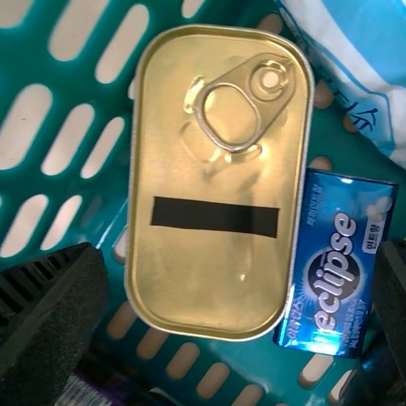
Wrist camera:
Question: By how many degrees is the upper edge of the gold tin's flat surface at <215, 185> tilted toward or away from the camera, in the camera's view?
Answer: 2 degrees toward

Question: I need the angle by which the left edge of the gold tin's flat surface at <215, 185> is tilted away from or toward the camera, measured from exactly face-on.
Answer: 9 degrees away

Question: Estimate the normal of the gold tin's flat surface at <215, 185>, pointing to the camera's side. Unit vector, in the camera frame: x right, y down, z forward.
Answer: [-0.19, 0.08, -0.98]

